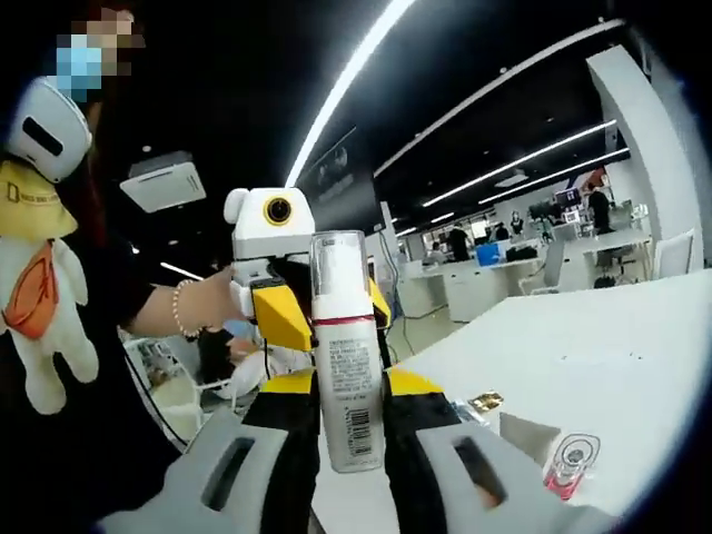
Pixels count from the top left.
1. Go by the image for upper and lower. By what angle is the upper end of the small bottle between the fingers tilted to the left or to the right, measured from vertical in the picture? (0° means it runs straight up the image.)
left by 6°
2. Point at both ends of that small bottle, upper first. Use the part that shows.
<335, 231> and <360, 471>
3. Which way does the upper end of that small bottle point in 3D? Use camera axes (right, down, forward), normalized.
[-0.11, -0.93, 0.35]
